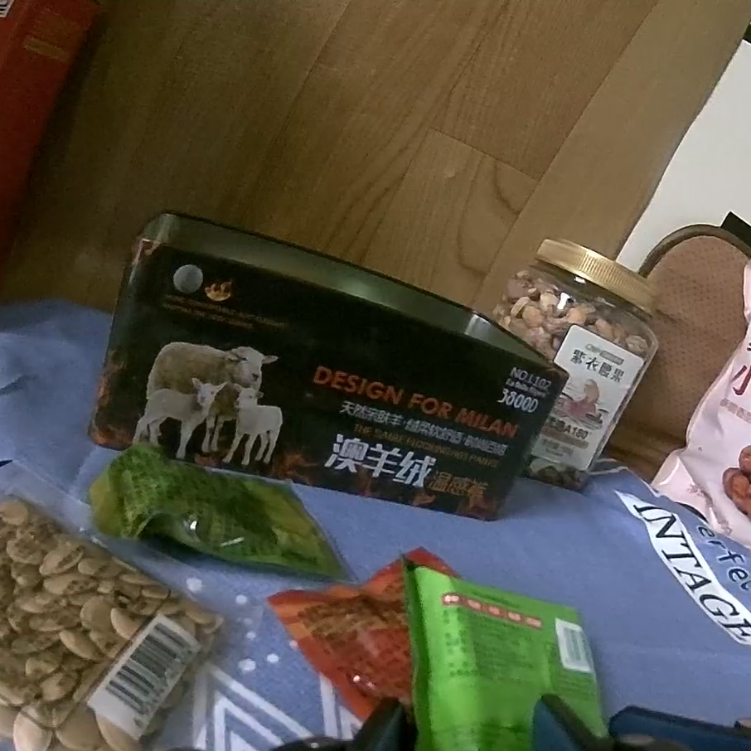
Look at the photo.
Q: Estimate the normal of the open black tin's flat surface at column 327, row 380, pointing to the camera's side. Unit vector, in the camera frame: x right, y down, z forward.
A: (0.25, 0.34, -0.90)
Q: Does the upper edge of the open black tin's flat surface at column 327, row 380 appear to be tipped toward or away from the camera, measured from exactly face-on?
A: toward
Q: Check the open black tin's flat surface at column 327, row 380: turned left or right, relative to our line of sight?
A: right
